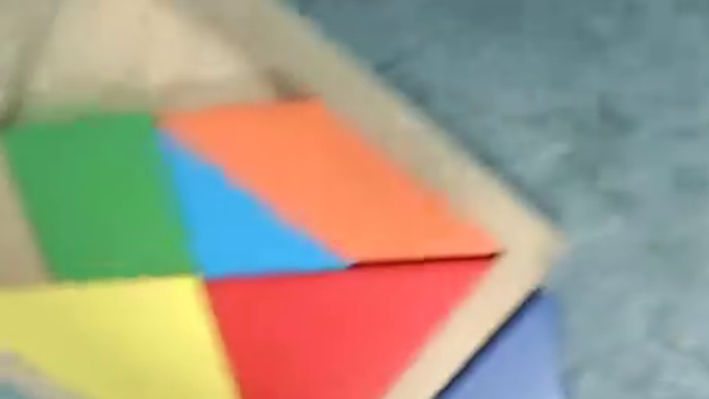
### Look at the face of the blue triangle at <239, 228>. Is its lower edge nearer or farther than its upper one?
farther

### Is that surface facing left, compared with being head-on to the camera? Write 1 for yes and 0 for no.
1

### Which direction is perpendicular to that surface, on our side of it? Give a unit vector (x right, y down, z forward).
[-0.27, 0.20, -0.94]

